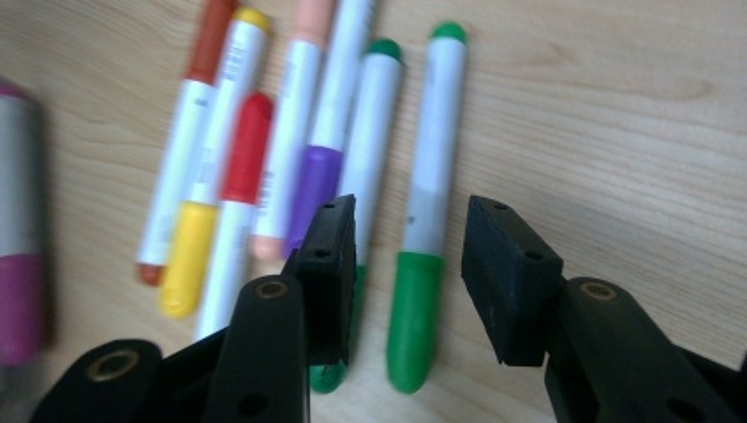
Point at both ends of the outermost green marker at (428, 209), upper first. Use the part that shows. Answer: (451, 21) and (404, 393)
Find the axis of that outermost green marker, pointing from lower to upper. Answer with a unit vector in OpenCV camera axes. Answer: [0.14, -0.98, 0.12]
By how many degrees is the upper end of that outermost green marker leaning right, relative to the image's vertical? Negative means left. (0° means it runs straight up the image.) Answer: 7
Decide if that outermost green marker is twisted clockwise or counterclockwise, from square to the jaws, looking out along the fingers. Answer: Clockwise.
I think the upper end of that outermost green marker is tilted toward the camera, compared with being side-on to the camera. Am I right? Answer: No.
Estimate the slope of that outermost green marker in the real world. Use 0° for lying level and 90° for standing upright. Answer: 0 deg.
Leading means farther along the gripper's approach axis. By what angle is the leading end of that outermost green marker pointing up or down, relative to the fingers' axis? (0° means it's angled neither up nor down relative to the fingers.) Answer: 65 deg up.
